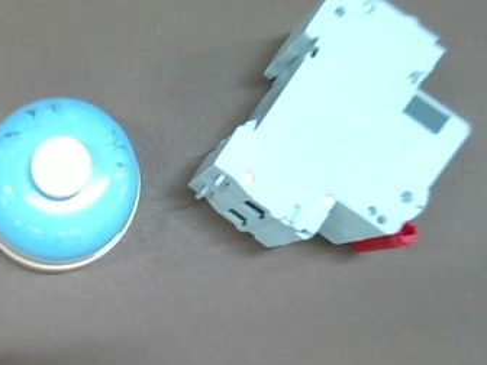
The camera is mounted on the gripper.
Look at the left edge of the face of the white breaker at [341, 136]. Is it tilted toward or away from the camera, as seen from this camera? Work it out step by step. Normal (right, down, forward): x=0.34, y=-0.19, z=-0.92
Result: toward
